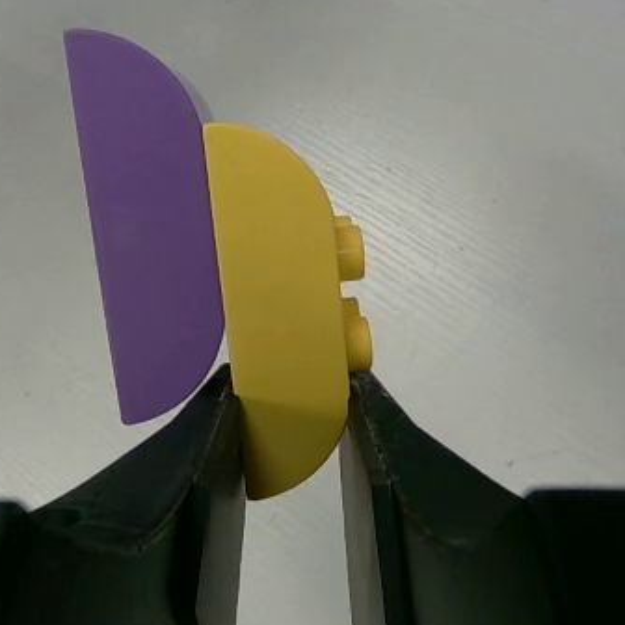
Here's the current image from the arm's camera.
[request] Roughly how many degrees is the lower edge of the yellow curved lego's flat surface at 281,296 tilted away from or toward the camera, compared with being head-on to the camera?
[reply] 11 degrees away
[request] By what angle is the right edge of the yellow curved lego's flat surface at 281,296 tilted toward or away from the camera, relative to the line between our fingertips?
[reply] 5 degrees away
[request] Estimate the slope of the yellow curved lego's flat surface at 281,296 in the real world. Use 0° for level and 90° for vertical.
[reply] 28 degrees
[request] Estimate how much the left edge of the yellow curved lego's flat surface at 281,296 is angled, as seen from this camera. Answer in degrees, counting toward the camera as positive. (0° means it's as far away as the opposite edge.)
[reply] 3
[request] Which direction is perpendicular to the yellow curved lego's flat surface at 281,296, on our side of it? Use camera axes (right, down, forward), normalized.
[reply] (0.09, 0.21, -0.97)
